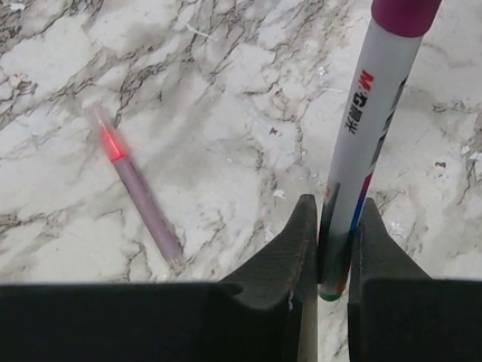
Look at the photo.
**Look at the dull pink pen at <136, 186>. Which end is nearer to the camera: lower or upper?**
The lower end

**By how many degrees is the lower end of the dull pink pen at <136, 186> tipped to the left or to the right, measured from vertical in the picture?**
To the right by 29°

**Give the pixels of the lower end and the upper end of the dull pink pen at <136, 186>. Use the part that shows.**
<177, 262> and <92, 106>

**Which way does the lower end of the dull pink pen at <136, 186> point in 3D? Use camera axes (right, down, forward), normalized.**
(0.48, 0.87, -0.12)

